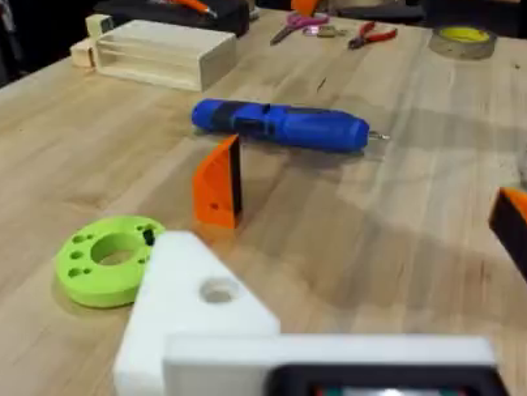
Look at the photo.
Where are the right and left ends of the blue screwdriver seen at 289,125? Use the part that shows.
387,138 and 192,112
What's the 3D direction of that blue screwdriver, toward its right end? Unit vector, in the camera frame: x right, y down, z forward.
x=0.94, y=0.17, z=-0.29
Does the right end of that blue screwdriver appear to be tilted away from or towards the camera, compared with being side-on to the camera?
Towards
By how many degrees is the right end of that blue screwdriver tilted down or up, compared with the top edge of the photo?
8 deg down
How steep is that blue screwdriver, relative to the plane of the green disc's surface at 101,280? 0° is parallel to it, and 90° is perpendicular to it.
2 deg
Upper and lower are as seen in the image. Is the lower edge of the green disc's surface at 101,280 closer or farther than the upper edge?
Closer
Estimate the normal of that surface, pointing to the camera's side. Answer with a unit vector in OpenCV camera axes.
x=-0.01, y=-0.79, z=-0.61
